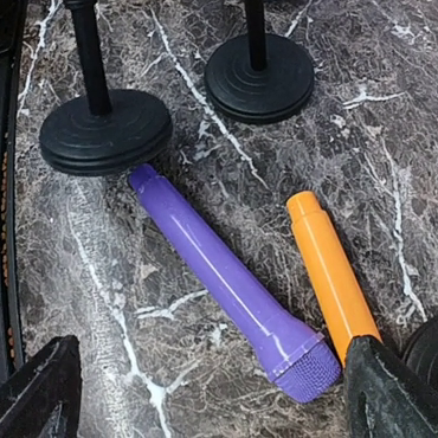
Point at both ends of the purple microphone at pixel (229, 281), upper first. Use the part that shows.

(138, 167) and (324, 391)

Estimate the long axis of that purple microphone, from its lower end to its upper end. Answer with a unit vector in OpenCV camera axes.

(-0.59, -0.68, 0.42)

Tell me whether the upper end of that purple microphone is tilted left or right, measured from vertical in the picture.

Left.

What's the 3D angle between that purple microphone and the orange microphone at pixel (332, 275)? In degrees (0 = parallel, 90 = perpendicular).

22 degrees.

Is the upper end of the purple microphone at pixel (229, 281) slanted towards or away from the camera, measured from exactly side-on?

Away from the camera.

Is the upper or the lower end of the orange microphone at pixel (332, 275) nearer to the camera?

The lower end.

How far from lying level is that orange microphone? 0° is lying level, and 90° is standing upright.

3 degrees.

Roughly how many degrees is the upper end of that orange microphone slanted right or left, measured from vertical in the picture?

Left by 21 degrees.

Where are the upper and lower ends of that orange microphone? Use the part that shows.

(299, 193) and (362, 357)

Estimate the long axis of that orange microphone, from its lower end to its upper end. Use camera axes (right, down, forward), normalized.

(-0.26, -0.88, 0.40)

